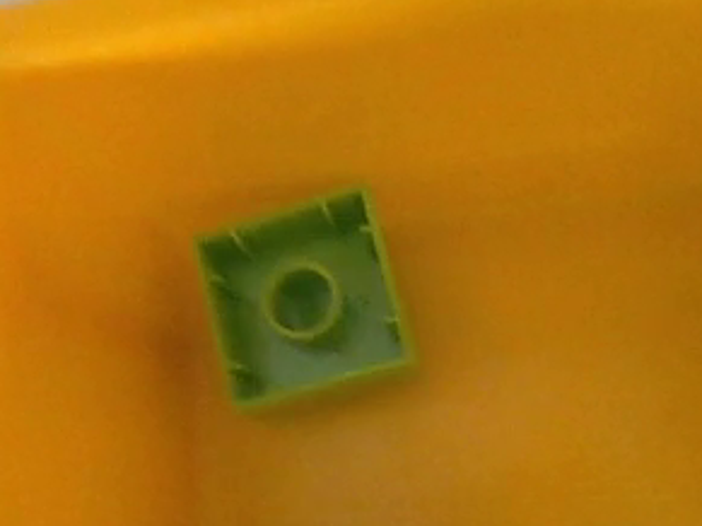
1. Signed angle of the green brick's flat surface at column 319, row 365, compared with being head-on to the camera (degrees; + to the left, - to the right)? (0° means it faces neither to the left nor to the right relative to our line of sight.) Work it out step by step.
Normal (right, down, forward): (-0.15, -0.18, -0.97)
Result: 10
